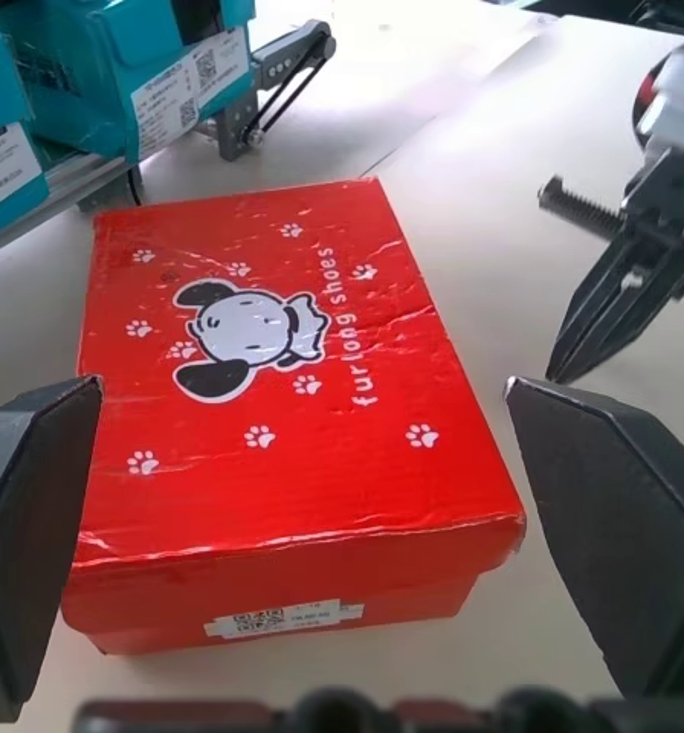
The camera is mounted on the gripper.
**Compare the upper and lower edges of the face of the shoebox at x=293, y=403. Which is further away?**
The upper edge

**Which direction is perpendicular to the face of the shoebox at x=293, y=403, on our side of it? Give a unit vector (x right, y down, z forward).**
x=0.03, y=-0.66, z=-0.75

